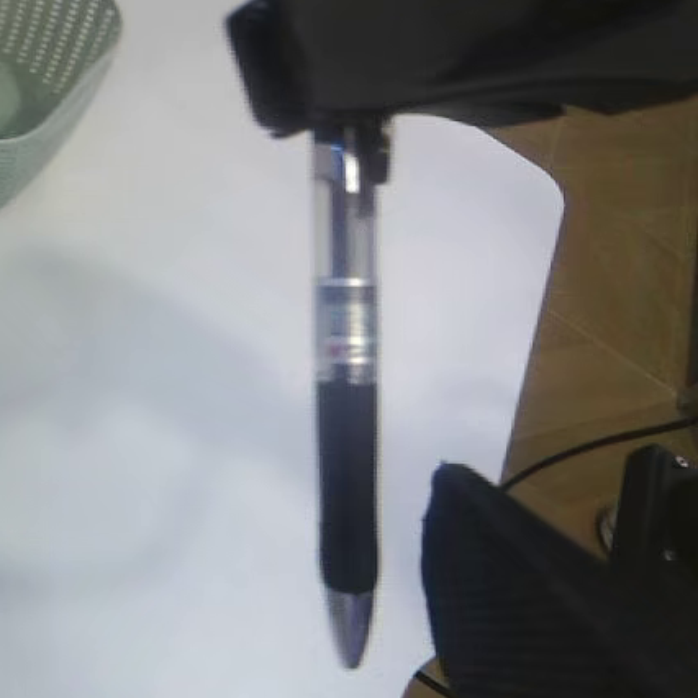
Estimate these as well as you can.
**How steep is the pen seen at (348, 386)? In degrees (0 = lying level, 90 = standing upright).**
38 degrees

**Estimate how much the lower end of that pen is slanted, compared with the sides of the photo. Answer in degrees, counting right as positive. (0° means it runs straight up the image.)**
1

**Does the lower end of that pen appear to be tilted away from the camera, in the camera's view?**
Yes

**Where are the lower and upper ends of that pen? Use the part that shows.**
(353, 667) and (345, 123)

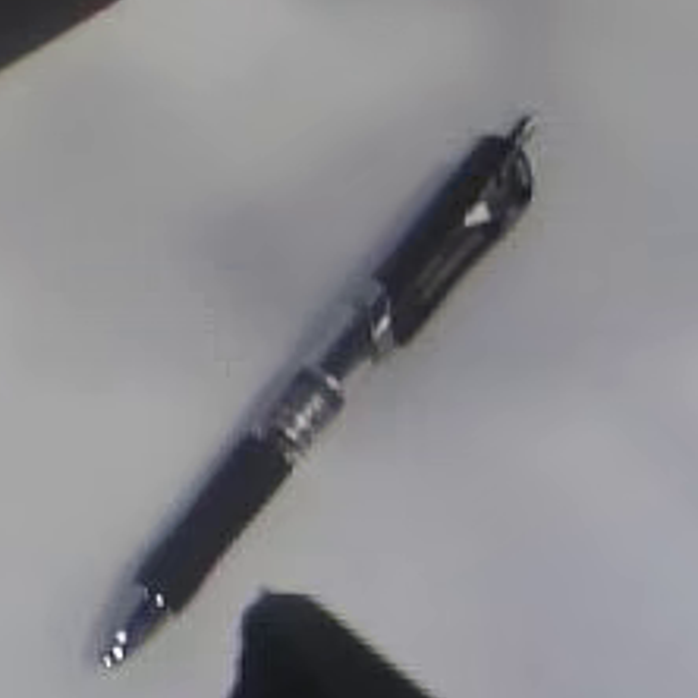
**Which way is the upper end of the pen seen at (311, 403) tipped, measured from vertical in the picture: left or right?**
Right

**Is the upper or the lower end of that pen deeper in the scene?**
Upper

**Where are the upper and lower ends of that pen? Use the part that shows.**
(540, 128) and (97, 661)

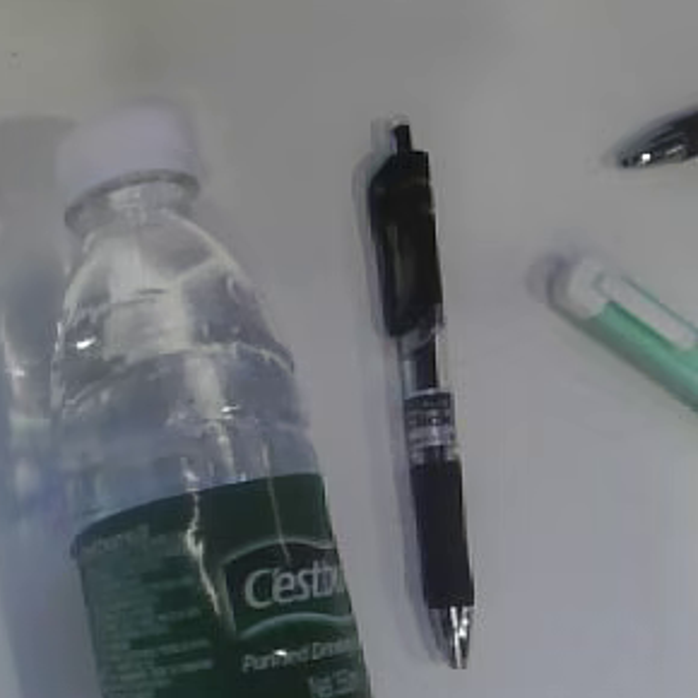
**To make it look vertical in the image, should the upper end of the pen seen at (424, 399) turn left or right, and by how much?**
Turn it right by 7 degrees

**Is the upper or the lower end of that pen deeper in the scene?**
Upper

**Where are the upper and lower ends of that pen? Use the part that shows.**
(389, 123) and (459, 667)

